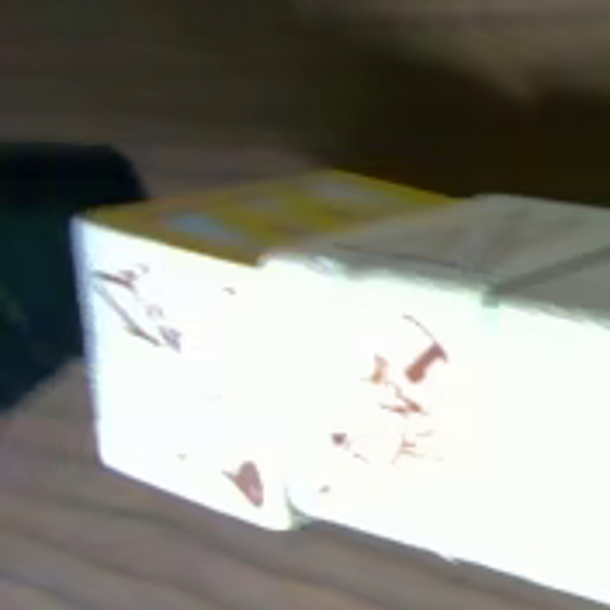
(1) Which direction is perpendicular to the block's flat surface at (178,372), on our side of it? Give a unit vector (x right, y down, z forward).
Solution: (-0.85, 0.21, -0.49)
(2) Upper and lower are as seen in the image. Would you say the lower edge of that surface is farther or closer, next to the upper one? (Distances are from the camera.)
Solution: Farther
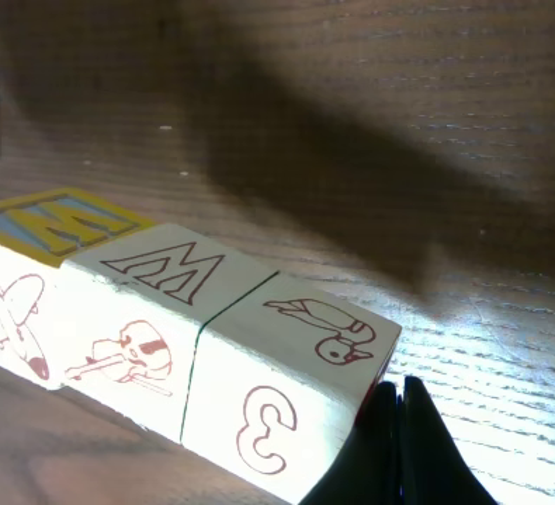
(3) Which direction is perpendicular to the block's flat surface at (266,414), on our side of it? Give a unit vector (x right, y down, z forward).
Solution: (-0.46, 0.25, -0.85)
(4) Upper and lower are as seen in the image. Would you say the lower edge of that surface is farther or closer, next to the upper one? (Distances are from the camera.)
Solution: Farther
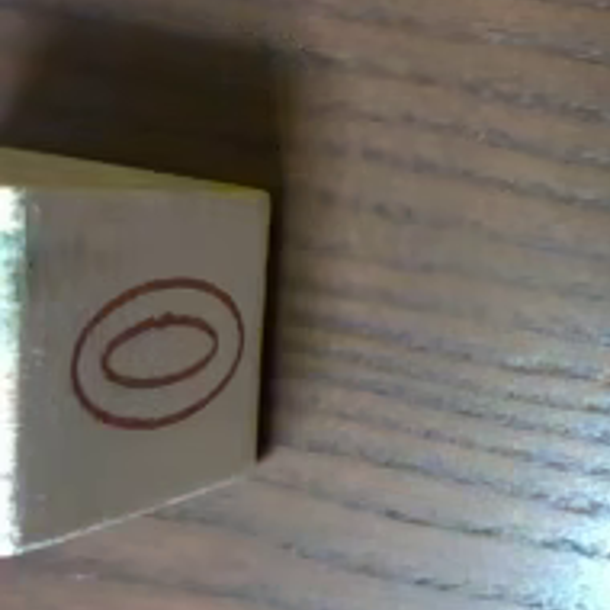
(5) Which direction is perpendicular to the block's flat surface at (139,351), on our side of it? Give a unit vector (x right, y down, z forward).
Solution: (0.82, 0.13, -0.55)
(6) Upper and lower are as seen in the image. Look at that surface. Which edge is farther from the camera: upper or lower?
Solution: Lower
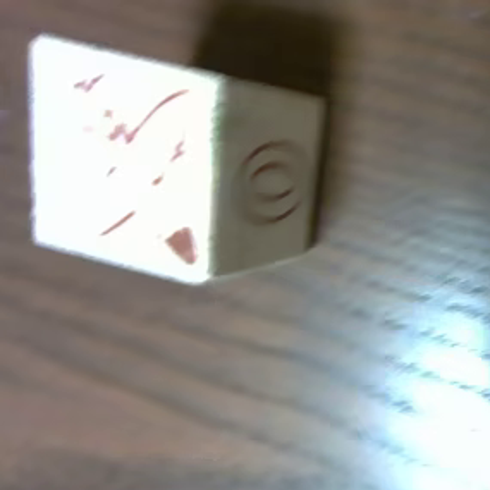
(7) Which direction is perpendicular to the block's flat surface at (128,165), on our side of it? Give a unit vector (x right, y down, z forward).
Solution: (-0.57, 0.14, -0.81)
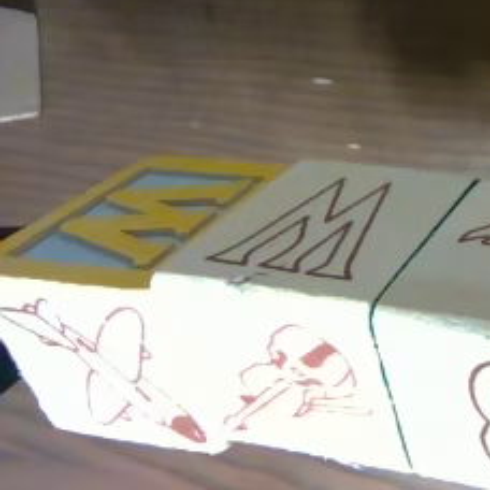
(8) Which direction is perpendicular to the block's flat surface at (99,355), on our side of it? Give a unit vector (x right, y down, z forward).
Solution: (-0.61, 0.51, -0.60)
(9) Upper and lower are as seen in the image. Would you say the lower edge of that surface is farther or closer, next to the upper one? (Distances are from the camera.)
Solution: Farther
